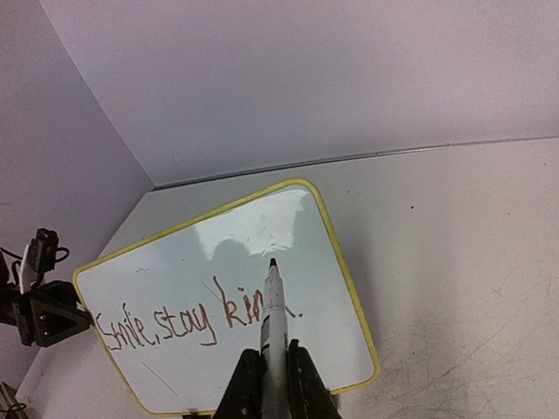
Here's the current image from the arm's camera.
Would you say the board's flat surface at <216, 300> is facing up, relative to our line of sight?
no
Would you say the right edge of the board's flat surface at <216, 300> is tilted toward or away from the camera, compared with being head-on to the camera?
toward the camera
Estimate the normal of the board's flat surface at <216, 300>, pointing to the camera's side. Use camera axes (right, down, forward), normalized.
[-0.20, 0.13, -0.97]
